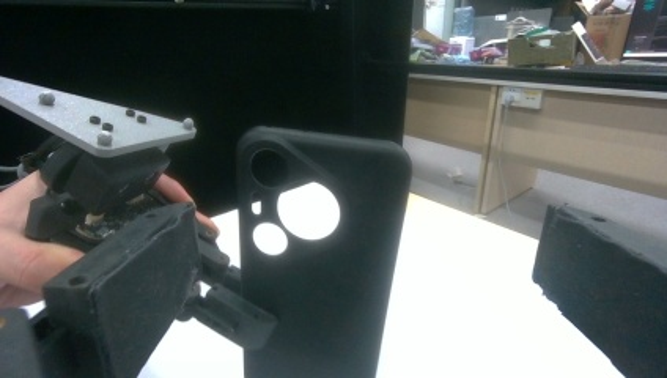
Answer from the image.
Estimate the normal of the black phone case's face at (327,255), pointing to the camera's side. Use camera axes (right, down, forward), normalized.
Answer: x=-0.19, y=0.35, z=-0.92
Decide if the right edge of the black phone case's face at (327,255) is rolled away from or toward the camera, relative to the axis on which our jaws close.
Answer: toward
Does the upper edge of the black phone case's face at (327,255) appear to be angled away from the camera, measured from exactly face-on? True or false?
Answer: false
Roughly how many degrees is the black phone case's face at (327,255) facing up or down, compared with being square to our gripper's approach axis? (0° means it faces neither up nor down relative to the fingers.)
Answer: down by 4 deg
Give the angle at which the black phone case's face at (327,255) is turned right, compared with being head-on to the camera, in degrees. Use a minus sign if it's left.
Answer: -14
